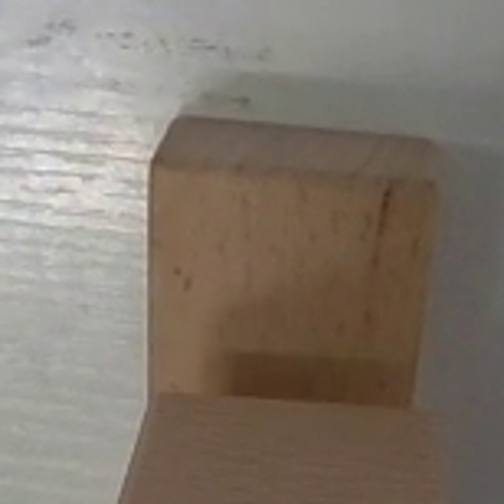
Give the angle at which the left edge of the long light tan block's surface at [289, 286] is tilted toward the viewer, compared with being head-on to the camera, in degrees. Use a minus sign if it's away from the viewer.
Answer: -4
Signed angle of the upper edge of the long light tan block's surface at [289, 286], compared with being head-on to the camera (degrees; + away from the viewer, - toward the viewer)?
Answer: -26
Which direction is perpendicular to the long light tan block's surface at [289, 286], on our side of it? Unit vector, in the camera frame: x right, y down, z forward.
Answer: x=-0.08, y=0.42, z=-0.91
